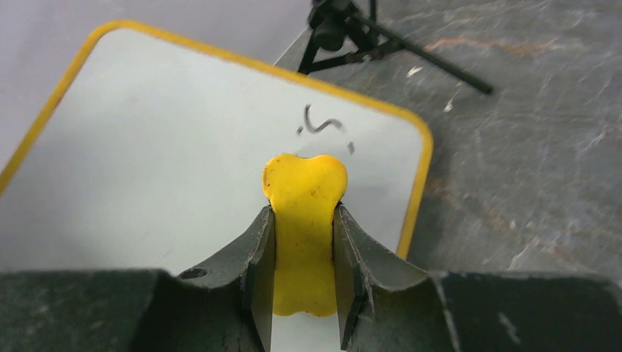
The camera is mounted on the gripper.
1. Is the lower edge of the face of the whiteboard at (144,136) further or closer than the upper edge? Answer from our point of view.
Closer
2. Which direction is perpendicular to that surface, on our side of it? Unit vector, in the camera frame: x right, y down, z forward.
[-0.04, -0.16, -0.99]
